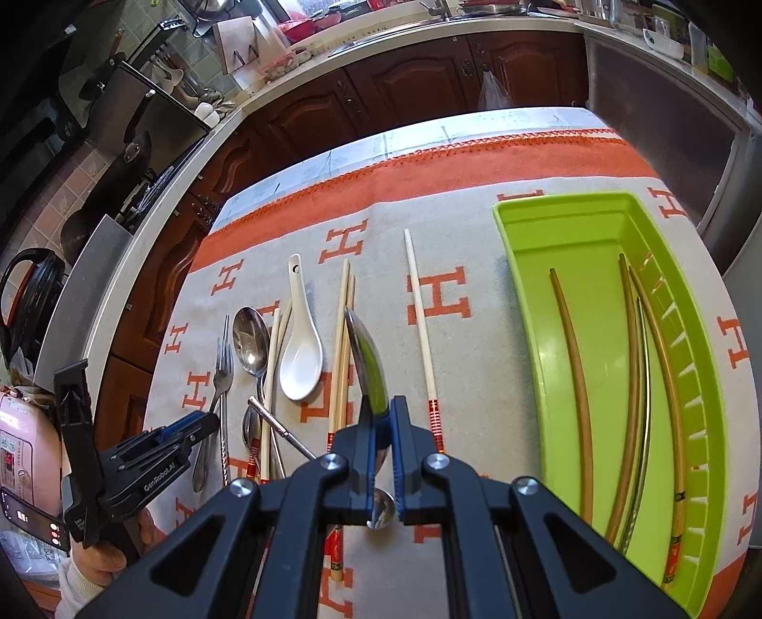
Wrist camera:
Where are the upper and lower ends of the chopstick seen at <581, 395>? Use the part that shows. <551, 268> and <585, 525>
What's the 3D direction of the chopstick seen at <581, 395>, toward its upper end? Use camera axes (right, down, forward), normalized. (0.04, -0.86, 0.50)
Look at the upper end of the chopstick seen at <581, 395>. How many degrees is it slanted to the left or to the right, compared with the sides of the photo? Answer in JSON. {"direction": "left", "degrees": 8}
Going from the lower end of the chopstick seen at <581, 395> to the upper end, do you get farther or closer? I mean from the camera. farther
